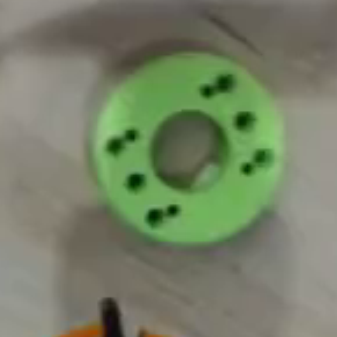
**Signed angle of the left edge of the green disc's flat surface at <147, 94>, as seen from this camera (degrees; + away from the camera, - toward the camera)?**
-5

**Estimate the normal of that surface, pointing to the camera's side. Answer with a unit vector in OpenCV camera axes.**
[0.11, 0.11, -0.99]

